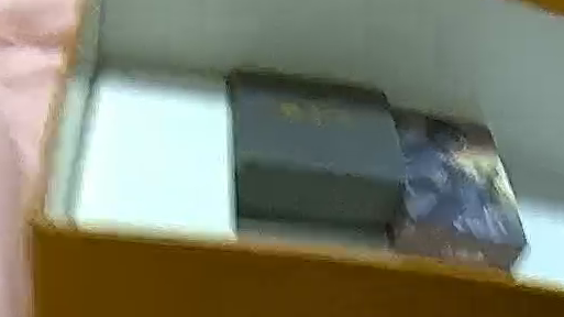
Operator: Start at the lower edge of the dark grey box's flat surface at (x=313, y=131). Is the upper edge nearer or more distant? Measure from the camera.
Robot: more distant
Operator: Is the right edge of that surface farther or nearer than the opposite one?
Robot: farther
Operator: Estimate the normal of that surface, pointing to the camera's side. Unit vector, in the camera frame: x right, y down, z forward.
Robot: x=0.22, y=-0.77, z=-0.59
